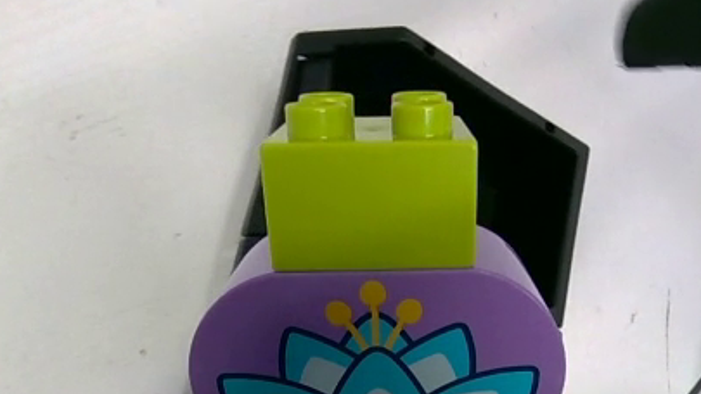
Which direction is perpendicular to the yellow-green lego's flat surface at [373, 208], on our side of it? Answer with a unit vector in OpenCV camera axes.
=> (-0.05, 0.18, -0.98)
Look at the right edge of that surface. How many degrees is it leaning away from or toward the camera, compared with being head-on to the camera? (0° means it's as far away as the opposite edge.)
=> toward by 1 degree
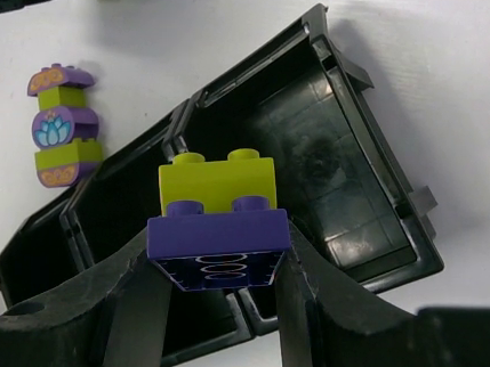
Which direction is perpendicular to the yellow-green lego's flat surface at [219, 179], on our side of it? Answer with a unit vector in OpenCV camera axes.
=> (0.04, -0.27, -0.96)
